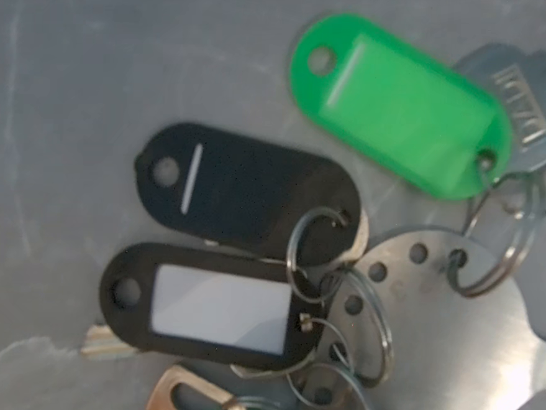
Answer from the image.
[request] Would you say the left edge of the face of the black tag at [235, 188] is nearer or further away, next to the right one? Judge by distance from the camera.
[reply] Further away.
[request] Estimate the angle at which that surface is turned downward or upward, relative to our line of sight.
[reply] Upward by 10°.
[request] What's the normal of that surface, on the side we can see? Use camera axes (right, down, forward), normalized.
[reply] x=-0.14, y=-0.13, z=-0.98
